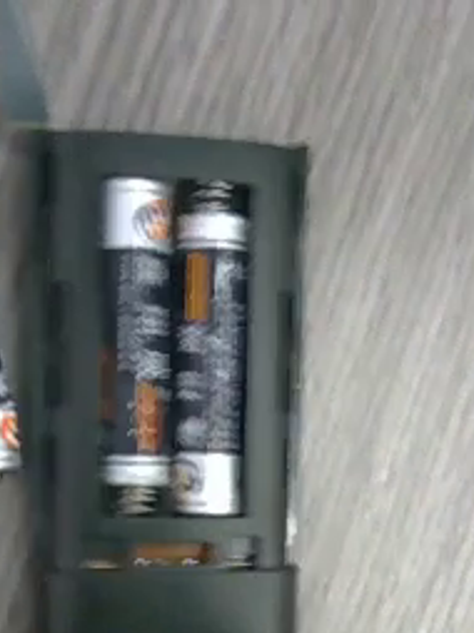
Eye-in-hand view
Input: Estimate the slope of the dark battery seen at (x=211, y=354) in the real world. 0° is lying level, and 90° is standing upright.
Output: 2 deg
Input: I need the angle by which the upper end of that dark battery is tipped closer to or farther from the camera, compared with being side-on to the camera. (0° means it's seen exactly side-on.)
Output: Farther from the camera by 6 deg
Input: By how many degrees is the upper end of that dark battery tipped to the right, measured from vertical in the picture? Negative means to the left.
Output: 2
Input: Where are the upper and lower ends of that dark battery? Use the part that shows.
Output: (x=216, y=182) and (x=207, y=514)
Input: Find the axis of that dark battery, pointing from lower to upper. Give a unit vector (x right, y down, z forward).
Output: [0.03, -0.99, 0.13]
